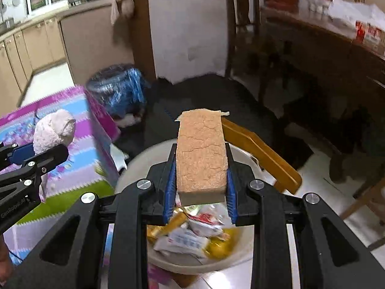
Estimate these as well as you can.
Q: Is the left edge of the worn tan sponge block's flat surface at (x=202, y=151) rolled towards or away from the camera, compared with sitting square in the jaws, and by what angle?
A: away by 3°
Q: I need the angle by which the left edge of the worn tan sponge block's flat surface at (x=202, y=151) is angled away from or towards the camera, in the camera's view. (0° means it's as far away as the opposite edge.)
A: away by 3°
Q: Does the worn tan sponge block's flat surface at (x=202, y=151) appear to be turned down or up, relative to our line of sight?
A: up
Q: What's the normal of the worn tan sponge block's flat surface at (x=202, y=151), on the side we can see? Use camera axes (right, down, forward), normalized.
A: [-0.09, -0.58, -0.81]
